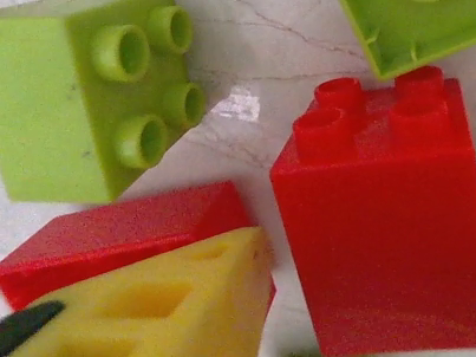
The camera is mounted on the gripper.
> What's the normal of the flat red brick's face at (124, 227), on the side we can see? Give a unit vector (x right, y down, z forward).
(-0.35, -0.86, -0.38)
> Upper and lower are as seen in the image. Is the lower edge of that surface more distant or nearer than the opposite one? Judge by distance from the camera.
nearer
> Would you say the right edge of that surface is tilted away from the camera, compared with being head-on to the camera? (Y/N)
N
